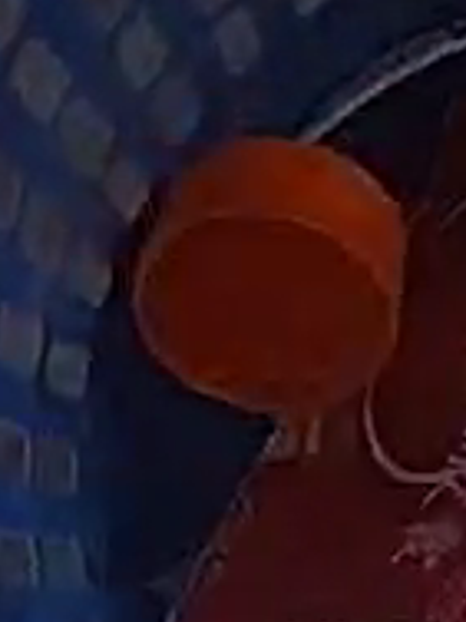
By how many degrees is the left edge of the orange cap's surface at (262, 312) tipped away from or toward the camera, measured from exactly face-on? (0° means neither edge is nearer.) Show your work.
Normal (right, down, forward): (-0.11, 0.28, -0.95)
Result: Away by 6 degrees.
